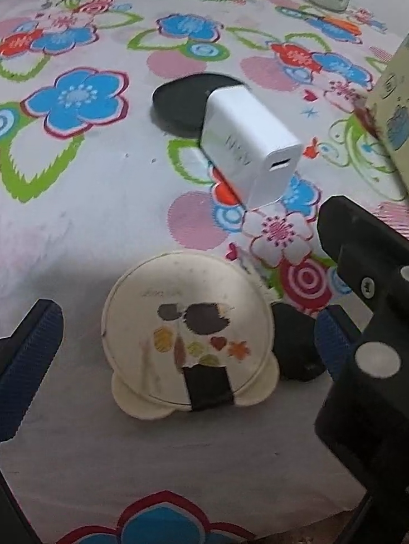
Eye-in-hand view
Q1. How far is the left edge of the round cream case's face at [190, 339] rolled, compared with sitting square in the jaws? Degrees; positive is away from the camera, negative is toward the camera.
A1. -4

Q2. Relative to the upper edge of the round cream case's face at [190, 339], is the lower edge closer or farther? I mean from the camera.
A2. closer

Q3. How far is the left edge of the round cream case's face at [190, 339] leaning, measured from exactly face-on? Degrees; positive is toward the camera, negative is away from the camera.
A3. 6

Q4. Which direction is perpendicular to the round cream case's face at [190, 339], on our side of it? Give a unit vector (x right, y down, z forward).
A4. x=0.13, y=-0.47, z=-0.87

